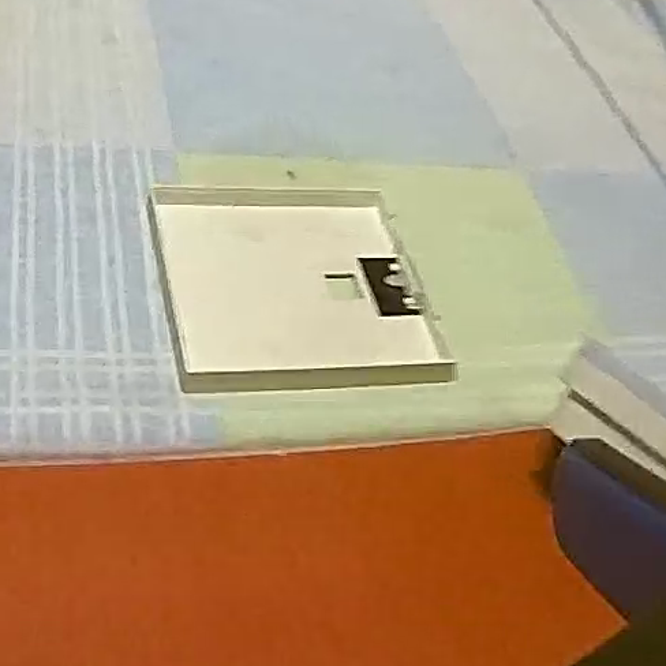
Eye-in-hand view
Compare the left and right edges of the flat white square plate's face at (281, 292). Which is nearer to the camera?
Left.
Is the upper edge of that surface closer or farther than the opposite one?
Farther.
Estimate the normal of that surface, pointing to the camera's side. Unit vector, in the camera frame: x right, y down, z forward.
[0.25, -0.66, -0.70]
